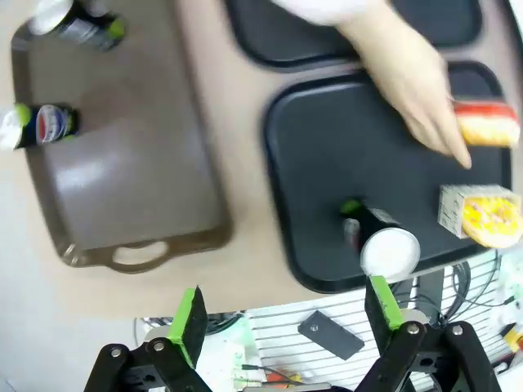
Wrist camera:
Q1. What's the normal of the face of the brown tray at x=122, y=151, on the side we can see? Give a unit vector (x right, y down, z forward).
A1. [-0.06, 0.25, -0.97]

